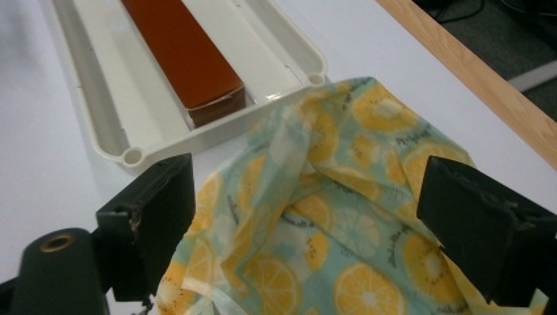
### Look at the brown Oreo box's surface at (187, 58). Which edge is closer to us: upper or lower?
The lower edge

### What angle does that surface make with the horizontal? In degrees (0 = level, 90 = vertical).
1°

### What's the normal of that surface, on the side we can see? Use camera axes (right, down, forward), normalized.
(0.04, -0.47, -0.88)

